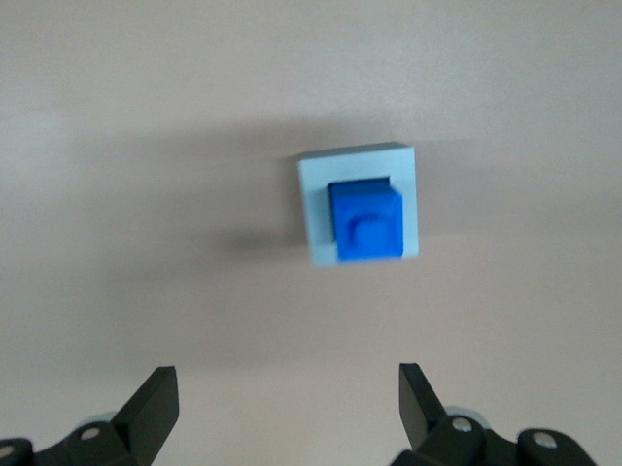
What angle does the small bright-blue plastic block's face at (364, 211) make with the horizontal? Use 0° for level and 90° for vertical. 2°
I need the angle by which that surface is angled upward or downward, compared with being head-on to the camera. downward by 13°
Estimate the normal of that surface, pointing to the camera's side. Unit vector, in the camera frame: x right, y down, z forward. (-0.07, 0.27, -0.96)
